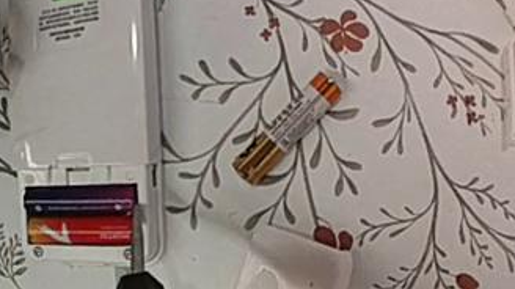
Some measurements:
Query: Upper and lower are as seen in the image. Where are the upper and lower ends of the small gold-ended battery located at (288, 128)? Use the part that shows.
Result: (335, 80) and (240, 176)
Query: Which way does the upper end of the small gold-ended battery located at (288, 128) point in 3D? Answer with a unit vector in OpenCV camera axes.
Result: x=0.70, y=-0.70, z=-0.12
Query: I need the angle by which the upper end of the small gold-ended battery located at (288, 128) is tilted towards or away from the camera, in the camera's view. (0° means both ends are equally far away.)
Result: towards by 4 degrees
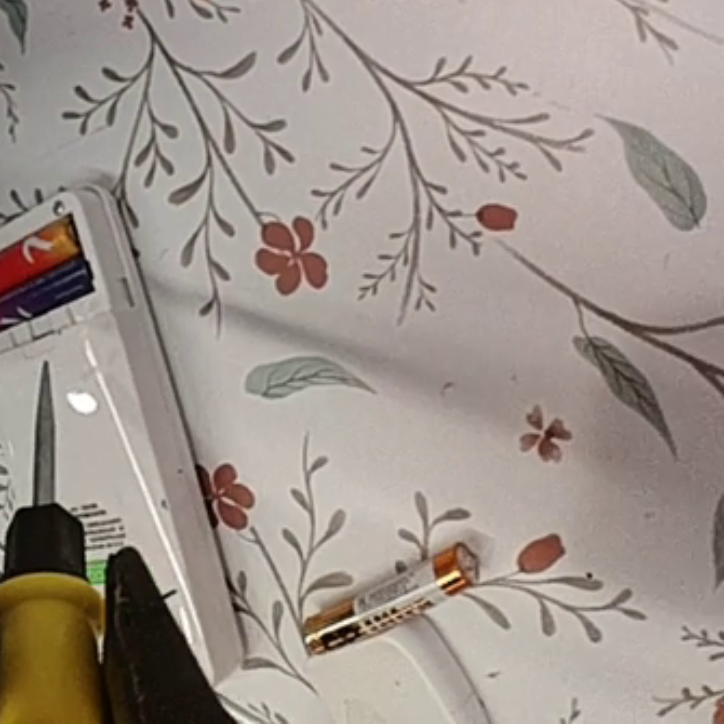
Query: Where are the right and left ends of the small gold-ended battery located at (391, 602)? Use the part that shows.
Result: (476, 559) and (304, 641)
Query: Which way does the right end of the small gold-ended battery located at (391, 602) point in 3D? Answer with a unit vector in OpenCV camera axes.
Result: x=0.72, y=-0.55, z=-0.42
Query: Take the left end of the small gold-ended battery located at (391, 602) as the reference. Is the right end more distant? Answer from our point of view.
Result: no
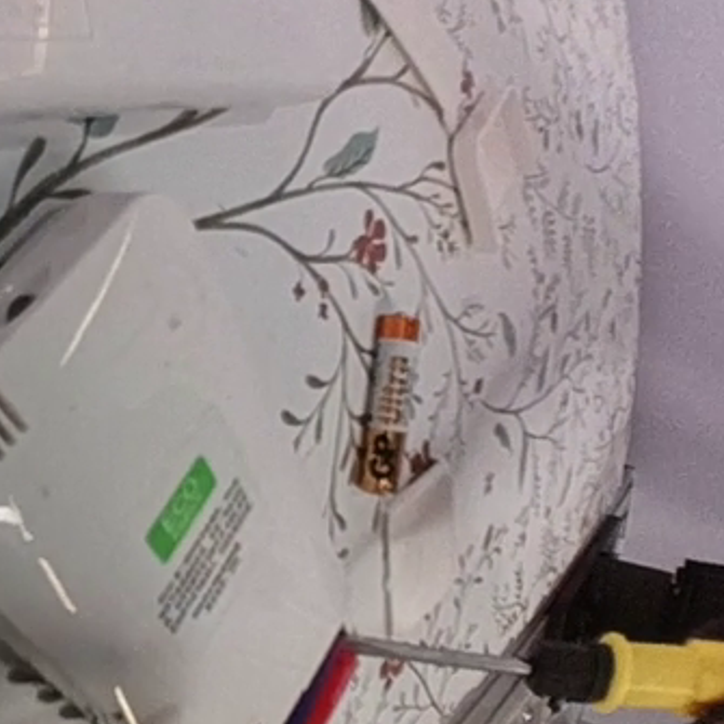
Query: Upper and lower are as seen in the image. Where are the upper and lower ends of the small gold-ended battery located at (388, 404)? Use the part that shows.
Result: (397, 313) and (375, 494)
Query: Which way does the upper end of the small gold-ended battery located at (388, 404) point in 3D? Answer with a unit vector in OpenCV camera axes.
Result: x=0.11, y=-0.99, z=0.00
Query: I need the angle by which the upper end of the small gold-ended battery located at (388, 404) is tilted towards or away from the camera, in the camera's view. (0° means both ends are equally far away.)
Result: towards by 3 degrees
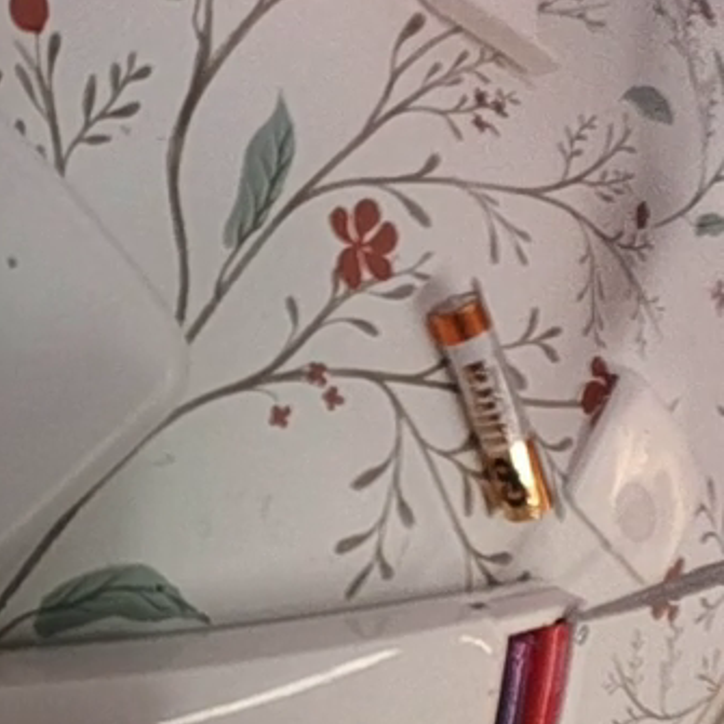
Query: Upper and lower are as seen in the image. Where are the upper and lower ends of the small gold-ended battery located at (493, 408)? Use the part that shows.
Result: (451, 297) and (528, 521)
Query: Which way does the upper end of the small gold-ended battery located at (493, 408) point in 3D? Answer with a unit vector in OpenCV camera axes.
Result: x=-0.39, y=-0.88, z=-0.28
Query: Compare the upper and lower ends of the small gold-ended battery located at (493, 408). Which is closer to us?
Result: upper
